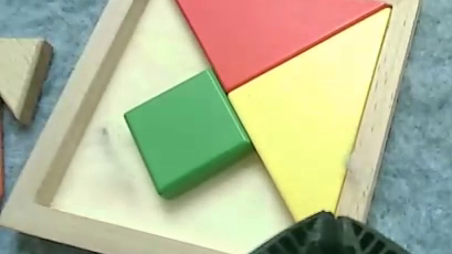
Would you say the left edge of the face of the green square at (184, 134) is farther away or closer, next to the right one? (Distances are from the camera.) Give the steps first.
Normal (right, down, forward): (-0.33, -0.38, -0.86)
Result: Farther away
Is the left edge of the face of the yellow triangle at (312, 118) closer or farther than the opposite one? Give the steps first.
Normal (right, down, forward): (-0.31, -0.38, -0.87)
Result: Farther
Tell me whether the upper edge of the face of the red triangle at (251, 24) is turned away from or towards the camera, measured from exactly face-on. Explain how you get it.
Normal (right, down, forward): (-0.33, -0.41, -0.85)
Result: Away from the camera
